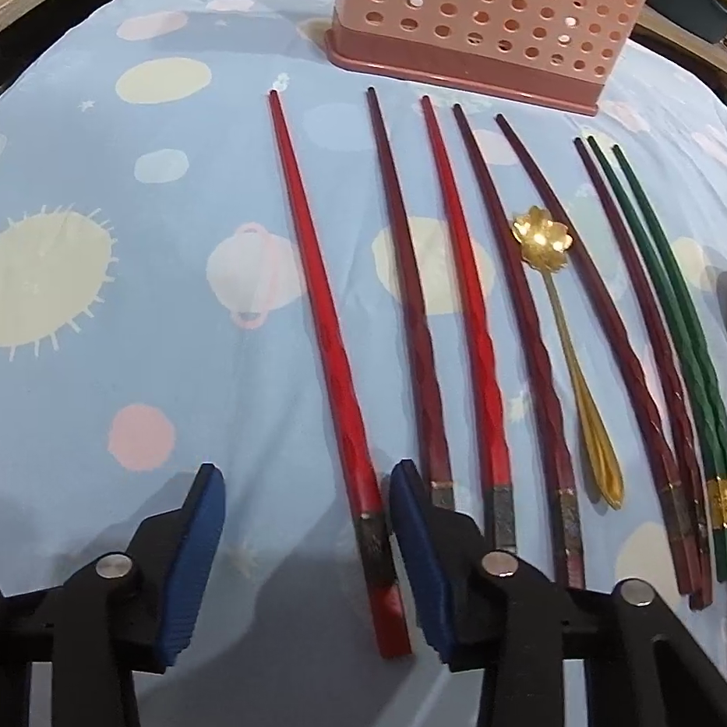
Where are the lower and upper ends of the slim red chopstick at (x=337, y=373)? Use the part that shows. (x=396, y=657) and (x=272, y=90)
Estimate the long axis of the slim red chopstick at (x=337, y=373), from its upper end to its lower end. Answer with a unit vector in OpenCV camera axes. [0.22, 0.88, -0.43]
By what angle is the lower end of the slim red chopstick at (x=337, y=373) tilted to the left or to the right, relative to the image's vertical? 12° right
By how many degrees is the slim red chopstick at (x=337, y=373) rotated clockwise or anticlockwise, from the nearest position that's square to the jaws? 13° anticlockwise
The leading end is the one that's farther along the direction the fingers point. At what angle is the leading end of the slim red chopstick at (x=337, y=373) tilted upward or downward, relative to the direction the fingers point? 46° up
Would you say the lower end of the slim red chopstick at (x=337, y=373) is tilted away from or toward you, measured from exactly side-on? toward
